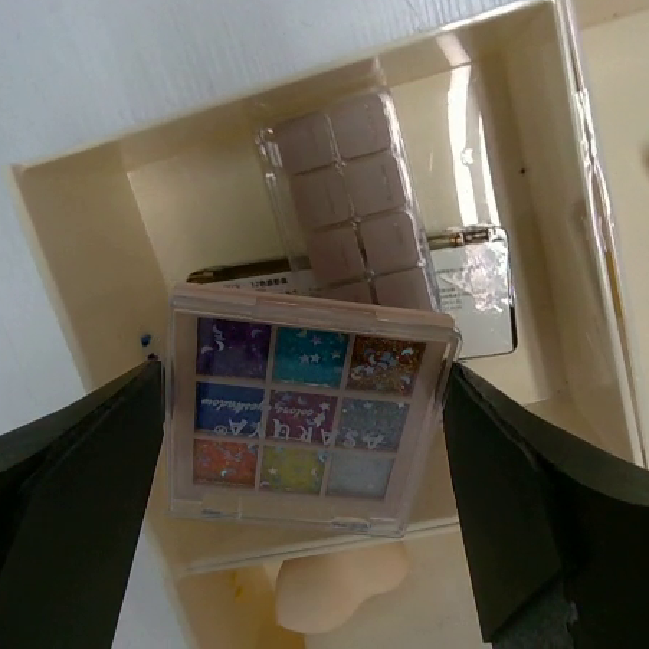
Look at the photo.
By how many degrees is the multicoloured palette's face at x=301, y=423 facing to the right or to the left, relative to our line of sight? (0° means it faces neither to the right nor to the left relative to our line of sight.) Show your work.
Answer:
Normal (right, down, forward): [-0.02, 0.43, -0.90]
Result: To the left by 4 degrees.
